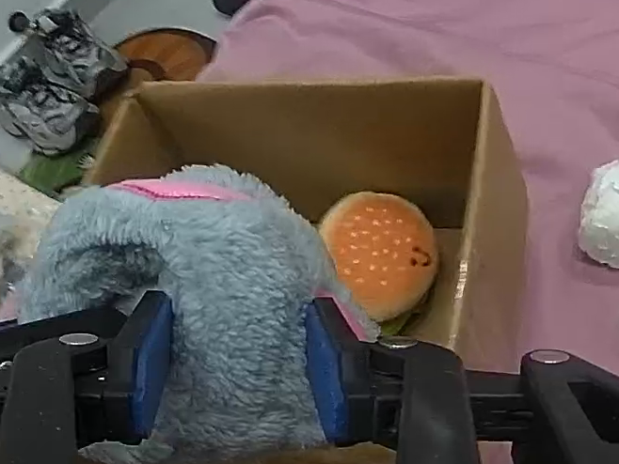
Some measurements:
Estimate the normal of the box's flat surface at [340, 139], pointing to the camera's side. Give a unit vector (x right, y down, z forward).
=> (-0.30, 0.78, -0.55)
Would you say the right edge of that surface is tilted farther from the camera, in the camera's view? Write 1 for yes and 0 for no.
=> 0
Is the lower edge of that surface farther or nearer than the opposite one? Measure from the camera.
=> farther
